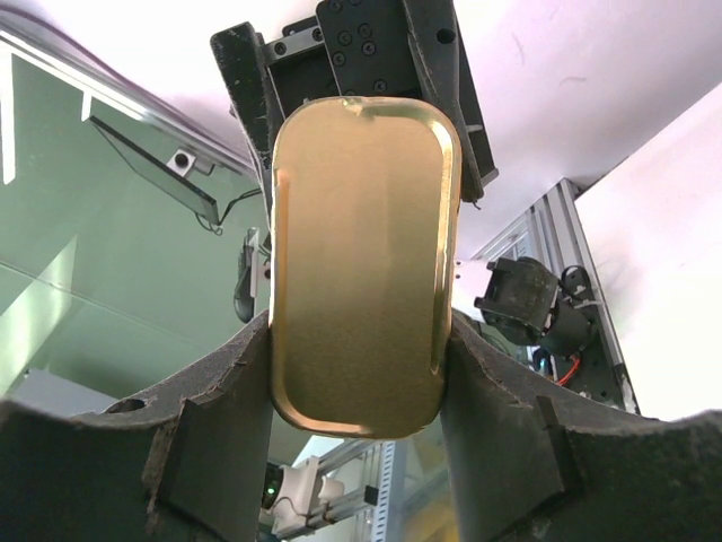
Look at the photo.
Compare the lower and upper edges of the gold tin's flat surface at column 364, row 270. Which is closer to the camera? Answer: The upper edge
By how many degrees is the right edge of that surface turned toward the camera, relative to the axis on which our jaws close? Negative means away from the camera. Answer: 3
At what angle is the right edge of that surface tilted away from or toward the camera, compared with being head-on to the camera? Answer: 2 deg toward the camera
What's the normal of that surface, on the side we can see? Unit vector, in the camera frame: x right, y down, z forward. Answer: x=-0.05, y=0.15, z=-0.99
